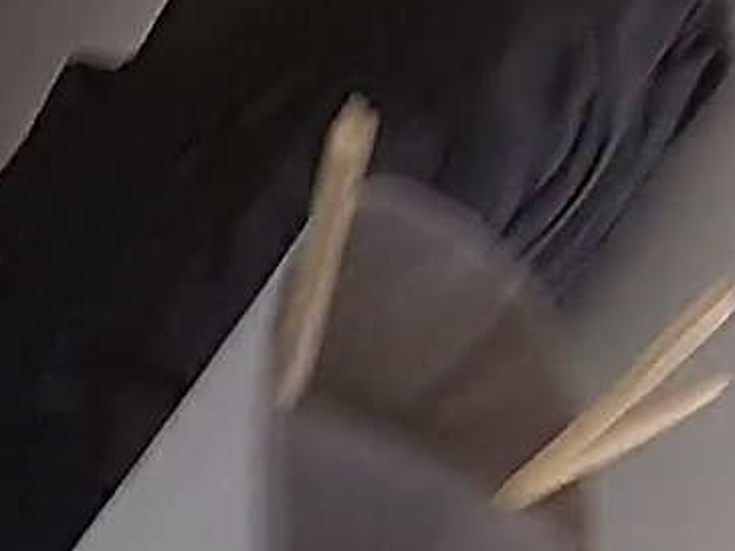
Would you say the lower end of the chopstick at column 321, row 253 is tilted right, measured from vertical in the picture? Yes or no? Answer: No
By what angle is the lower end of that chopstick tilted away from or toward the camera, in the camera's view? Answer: 26° away
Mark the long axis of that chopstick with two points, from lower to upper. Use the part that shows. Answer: column 280, row 408 and column 357, row 96
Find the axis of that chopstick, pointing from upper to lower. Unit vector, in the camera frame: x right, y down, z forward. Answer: x=-0.27, y=0.86, z=0.44
